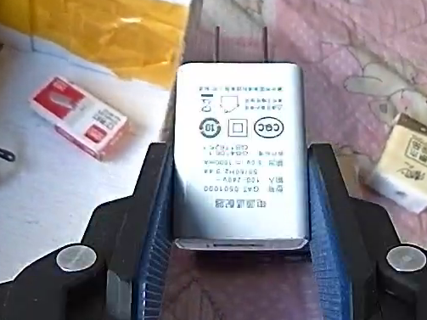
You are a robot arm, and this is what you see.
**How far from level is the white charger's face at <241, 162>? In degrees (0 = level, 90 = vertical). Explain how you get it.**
Normal (right, down, forward): x=-0.06, y=-0.20, z=-0.98
Up: x=0.20, y=-0.52, z=-0.83
Result: 25°.

